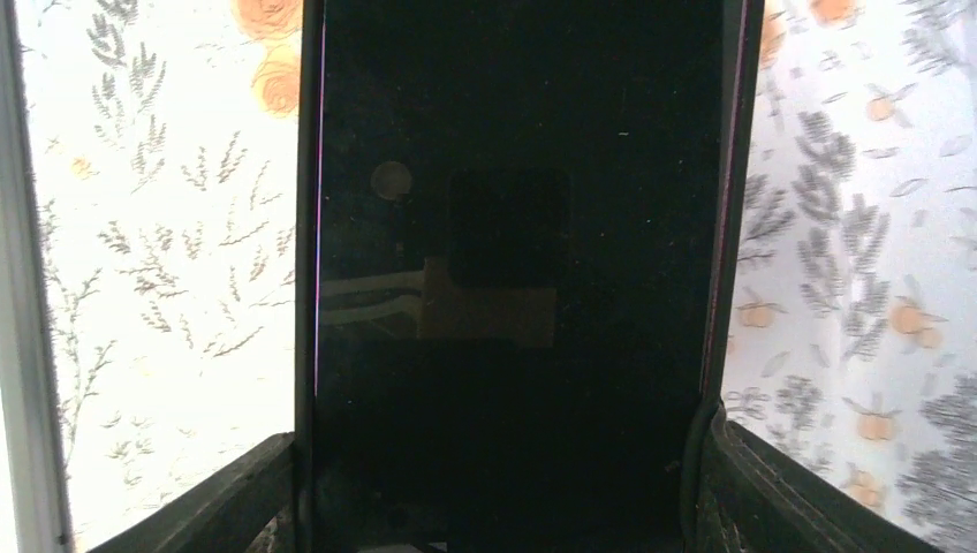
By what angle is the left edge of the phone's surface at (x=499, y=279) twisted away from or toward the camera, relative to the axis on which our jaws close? 4° toward
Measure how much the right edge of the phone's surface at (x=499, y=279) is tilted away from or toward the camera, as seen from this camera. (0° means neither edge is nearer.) 3° away
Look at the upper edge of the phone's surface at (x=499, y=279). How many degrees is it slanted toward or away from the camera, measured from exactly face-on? 6° toward
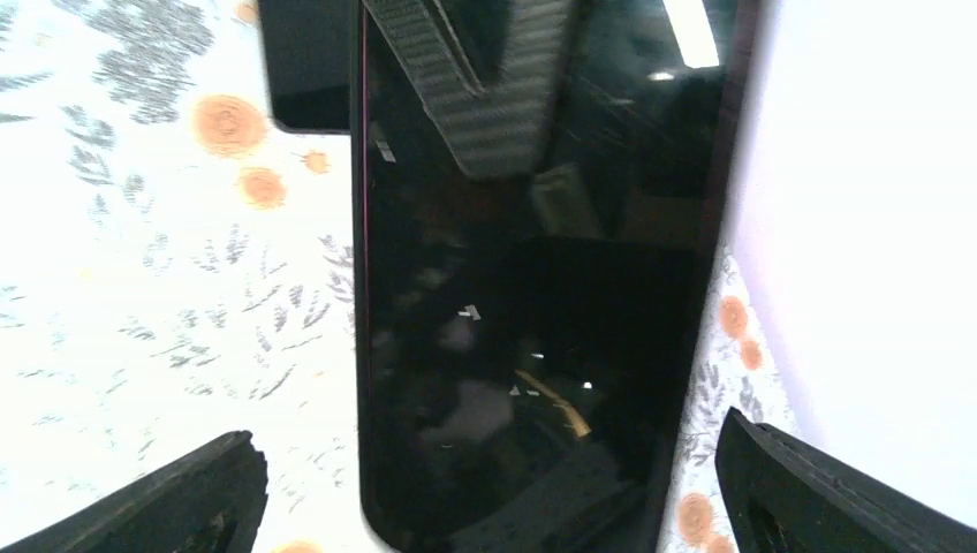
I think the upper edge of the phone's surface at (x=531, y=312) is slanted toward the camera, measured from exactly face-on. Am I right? Yes
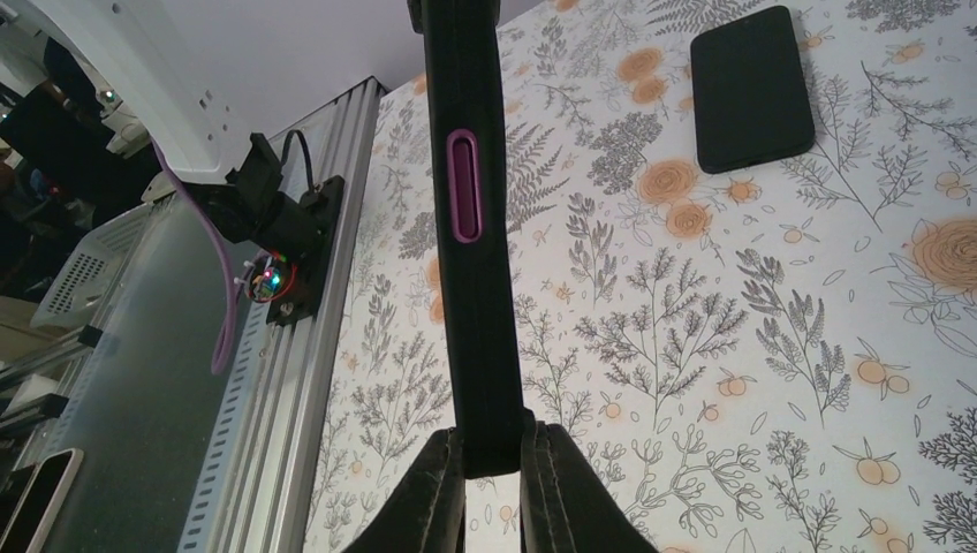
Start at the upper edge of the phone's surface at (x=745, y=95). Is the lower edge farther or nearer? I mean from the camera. Nearer
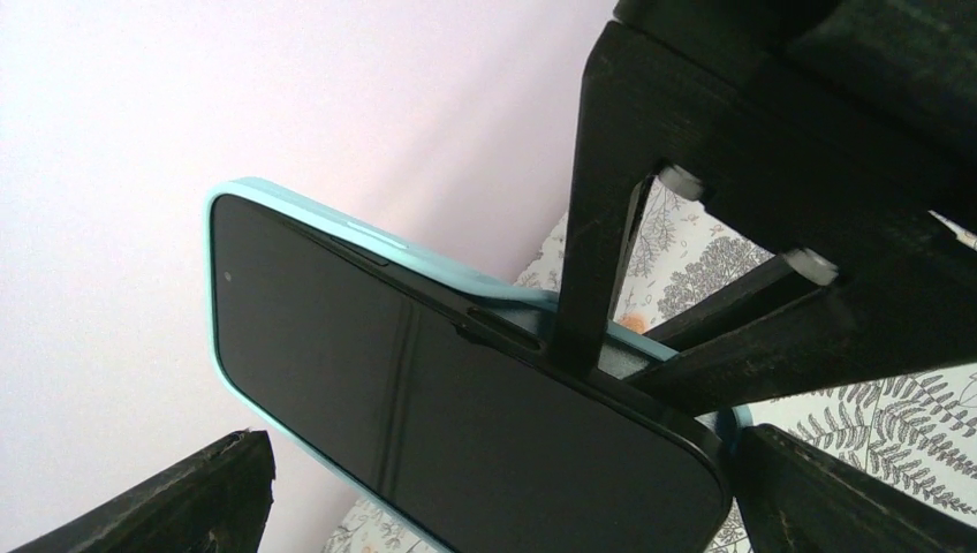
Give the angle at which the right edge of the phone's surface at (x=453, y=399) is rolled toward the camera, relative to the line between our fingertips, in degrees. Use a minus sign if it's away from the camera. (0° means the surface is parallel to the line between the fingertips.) 27
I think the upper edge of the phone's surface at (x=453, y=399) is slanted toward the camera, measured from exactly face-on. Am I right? Yes
